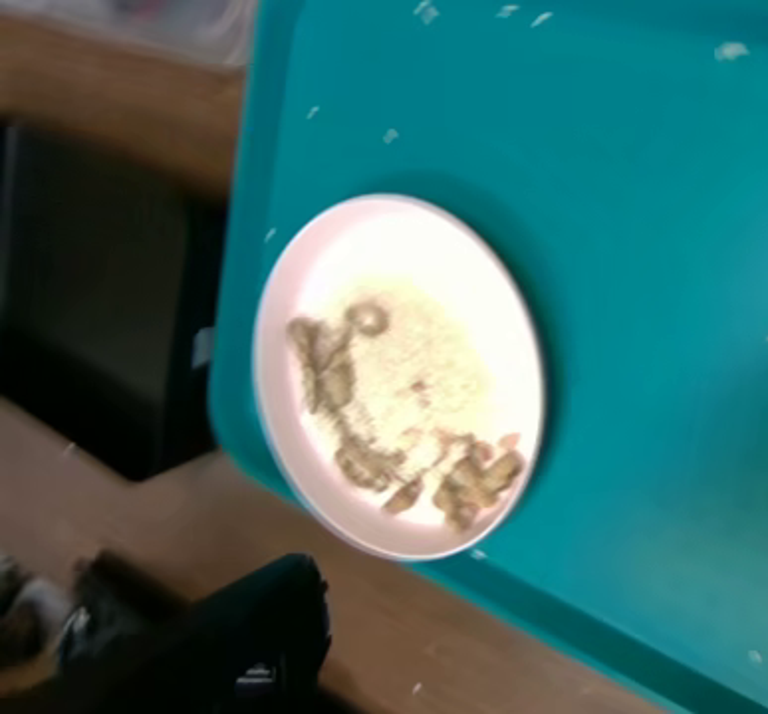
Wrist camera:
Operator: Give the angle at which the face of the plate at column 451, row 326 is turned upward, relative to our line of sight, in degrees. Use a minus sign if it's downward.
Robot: -4
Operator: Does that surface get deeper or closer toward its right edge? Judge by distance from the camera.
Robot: closer
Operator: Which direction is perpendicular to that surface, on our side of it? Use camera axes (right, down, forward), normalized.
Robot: [-0.66, 0.09, -0.75]
